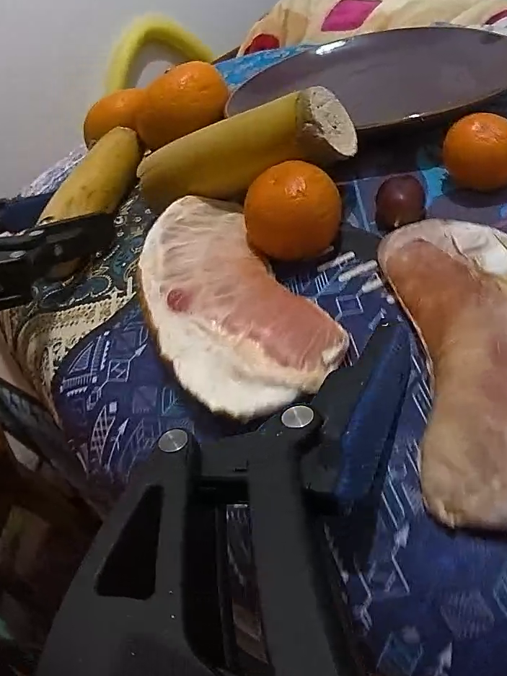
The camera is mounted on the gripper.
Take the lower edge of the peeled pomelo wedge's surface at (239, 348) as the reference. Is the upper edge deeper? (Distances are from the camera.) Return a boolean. true
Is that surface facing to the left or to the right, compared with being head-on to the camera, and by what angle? 6° left
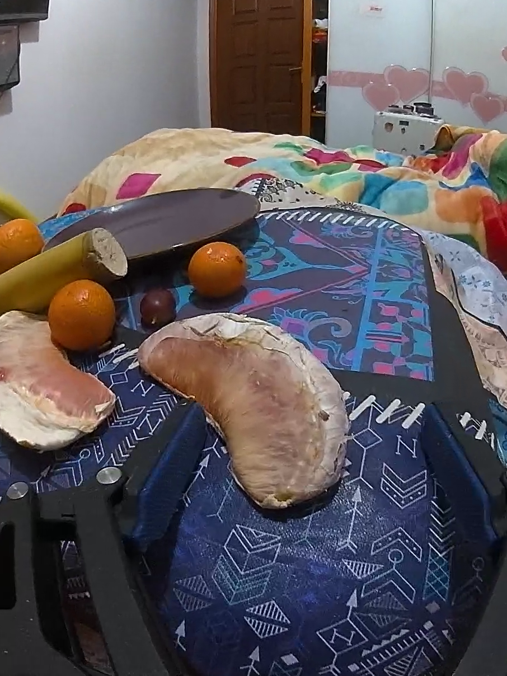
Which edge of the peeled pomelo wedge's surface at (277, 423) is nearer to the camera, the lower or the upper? lower
